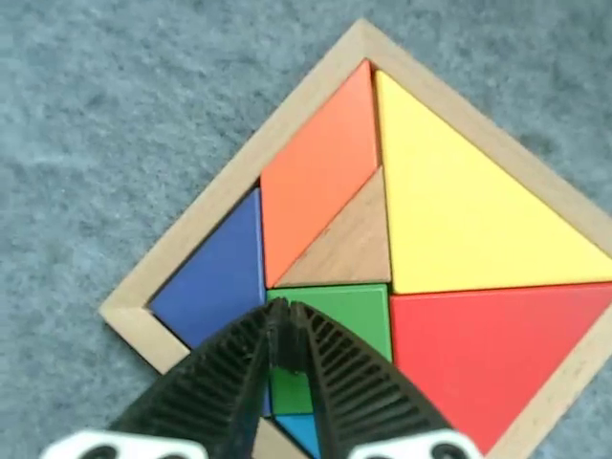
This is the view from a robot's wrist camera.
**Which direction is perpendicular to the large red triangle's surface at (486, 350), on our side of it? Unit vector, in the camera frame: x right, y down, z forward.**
[-0.02, -0.10, -0.99]

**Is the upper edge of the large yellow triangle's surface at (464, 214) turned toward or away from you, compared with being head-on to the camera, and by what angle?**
9° away

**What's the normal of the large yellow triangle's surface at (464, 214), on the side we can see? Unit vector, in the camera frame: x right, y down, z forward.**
[-0.03, -0.12, -0.99]

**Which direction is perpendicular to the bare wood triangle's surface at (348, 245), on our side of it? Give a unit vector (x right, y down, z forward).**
[-0.06, -0.11, -0.99]

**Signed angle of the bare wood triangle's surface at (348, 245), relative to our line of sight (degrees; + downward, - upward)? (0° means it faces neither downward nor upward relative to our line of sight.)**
-4

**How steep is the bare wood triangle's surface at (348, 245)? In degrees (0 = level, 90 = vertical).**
1°

